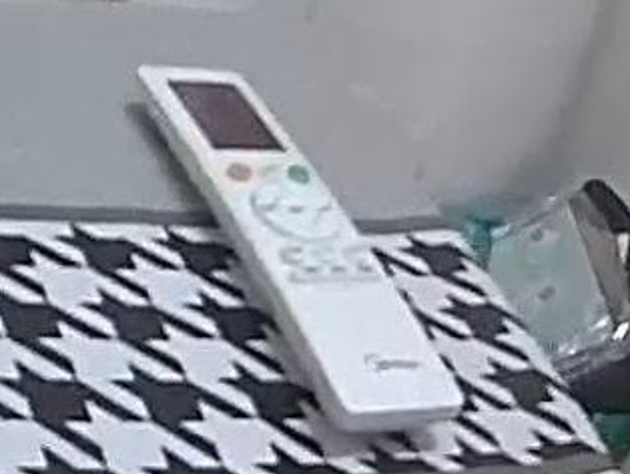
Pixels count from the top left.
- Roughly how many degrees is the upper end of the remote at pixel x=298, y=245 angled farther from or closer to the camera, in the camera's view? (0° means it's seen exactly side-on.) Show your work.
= Ends: upper x=165, y=52; lower x=416, y=446
Axis, lower to upper (right, down, forward): x=-0.44, y=-0.60, z=0.67
Result: 44° farther from the camera
